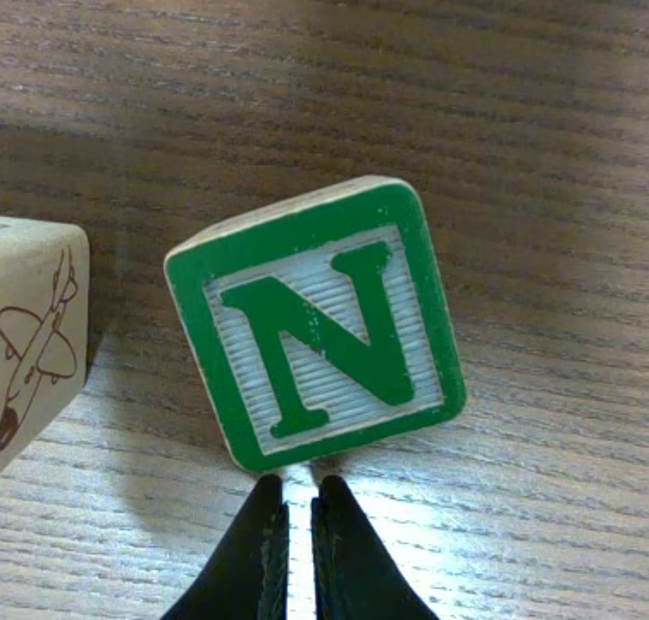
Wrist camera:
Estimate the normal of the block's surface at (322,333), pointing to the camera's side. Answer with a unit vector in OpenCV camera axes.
(0.04, 0.24, -0.97)
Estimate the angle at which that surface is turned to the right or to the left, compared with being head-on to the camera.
2° right
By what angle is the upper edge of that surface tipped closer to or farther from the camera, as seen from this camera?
16° closer
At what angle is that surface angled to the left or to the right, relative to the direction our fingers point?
1° left
